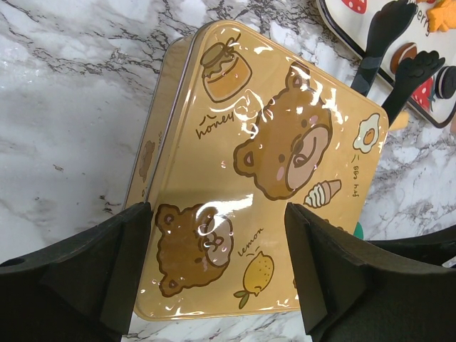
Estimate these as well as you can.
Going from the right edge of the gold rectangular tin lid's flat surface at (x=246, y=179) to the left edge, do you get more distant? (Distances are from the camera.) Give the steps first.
Normal (right, down, forward): [0.49, 0.22, -0.84]
Result: no

